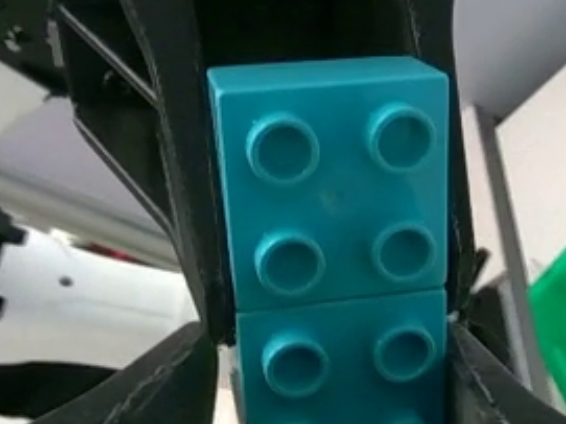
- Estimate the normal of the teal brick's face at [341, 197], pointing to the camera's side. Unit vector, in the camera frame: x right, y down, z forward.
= x=0.07, y=0.27, z=-0.96
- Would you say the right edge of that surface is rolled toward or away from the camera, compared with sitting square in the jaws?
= Away.
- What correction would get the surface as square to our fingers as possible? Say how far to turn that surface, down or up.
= Turn it down by 32 degrees.
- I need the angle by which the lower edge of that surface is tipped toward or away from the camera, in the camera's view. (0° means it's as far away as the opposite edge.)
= Away by 15 degrees.
